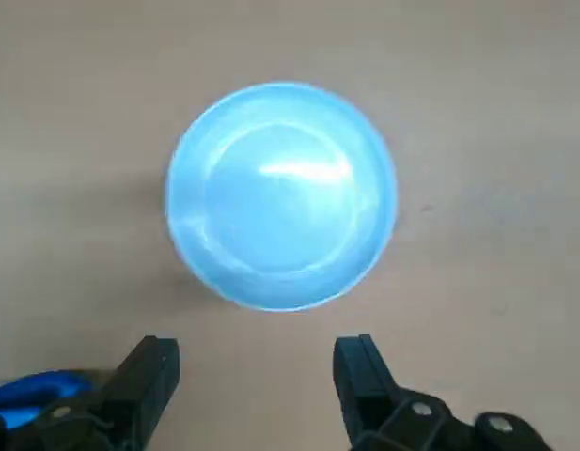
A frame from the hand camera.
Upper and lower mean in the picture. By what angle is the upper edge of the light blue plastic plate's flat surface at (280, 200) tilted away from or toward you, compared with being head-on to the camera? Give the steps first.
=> Normal (right, down, forward): (0.10, 0.13, -0.99)
Result: 4 deg toward
